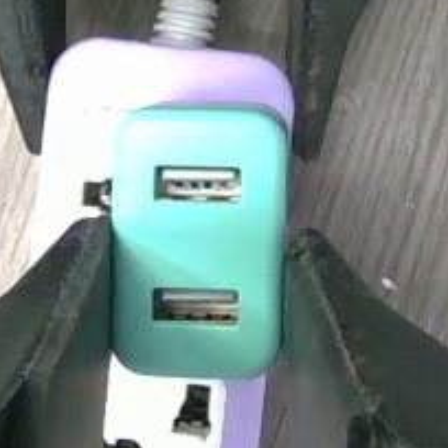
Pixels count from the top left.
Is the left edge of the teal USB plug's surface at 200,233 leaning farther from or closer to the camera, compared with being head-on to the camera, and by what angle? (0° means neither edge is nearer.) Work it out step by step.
Normal (right, down, forward): [0.00, 0.09, -1.00]
Result: Farther by 2°.
